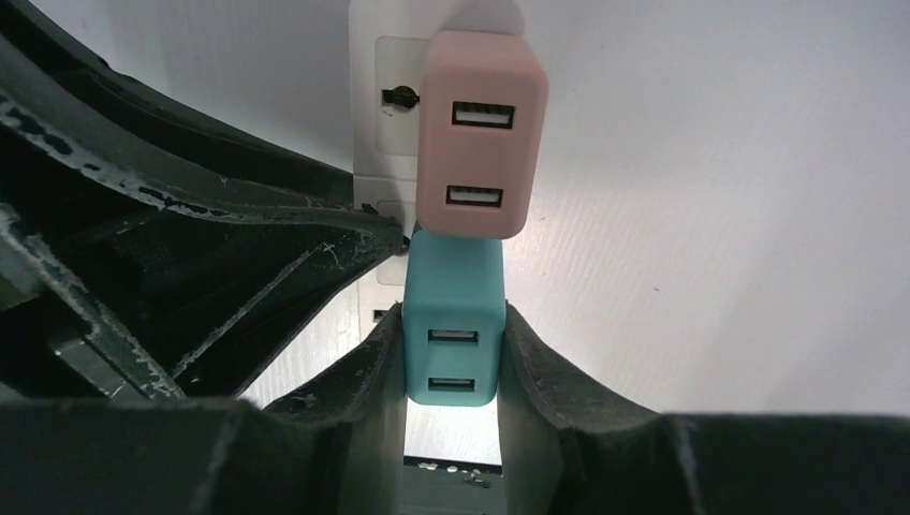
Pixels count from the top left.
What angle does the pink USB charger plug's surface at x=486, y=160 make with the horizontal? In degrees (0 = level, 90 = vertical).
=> 4°.
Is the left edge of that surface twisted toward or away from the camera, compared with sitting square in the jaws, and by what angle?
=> 2° away from the camera.
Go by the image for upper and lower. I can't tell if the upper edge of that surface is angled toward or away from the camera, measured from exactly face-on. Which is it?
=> Toward the camera.
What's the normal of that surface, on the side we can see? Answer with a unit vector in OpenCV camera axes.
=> [-0.04, 0.54, -0.84]
